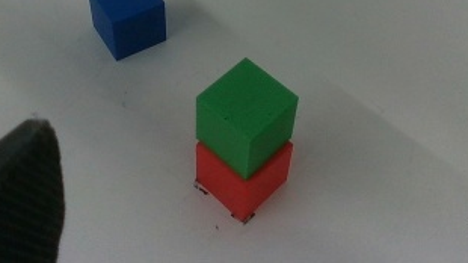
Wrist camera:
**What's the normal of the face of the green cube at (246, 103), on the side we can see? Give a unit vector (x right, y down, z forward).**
x=0.06, y=-0.55, z=-0.84

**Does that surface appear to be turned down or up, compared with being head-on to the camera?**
Up.

